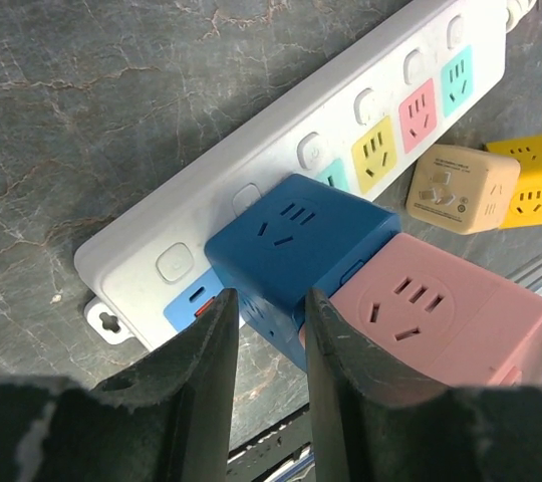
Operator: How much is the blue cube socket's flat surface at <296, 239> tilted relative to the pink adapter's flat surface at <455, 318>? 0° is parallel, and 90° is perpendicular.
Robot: 1 deg
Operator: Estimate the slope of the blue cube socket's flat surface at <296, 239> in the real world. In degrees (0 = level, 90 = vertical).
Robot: 88 deg
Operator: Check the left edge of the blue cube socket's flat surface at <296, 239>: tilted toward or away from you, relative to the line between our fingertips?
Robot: Away
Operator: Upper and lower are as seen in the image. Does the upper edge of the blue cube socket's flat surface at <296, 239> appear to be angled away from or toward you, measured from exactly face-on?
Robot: Away
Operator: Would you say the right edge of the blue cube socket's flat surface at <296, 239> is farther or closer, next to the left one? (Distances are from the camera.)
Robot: Closer
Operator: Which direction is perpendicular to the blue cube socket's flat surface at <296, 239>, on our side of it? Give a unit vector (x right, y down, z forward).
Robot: (-0.32, -0.65, -0.69)
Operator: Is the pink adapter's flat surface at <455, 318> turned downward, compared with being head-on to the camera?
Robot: No
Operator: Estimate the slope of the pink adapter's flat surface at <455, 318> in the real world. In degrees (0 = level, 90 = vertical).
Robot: 88 deg
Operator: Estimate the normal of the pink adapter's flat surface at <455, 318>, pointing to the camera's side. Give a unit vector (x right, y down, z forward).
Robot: (-0.33, -0.65, -0.69)
